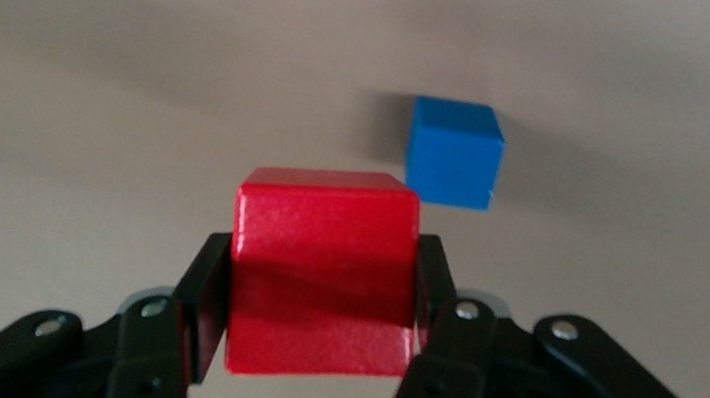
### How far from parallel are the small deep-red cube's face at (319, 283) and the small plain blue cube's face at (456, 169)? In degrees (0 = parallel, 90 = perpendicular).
23 degrees

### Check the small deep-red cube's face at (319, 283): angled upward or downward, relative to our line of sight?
down

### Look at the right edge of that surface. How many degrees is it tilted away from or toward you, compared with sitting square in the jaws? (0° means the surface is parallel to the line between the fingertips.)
away by 2 degrees

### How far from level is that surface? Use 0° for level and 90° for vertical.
23 degrees

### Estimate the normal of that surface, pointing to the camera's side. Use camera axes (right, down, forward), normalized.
x=0.03, y=0.19, z=-0.98

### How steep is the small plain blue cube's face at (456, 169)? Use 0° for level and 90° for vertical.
1 degree

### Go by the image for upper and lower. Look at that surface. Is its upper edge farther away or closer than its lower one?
closer

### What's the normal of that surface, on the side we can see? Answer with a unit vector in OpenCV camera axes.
x=-0.11, y=0.53, z=-0.84

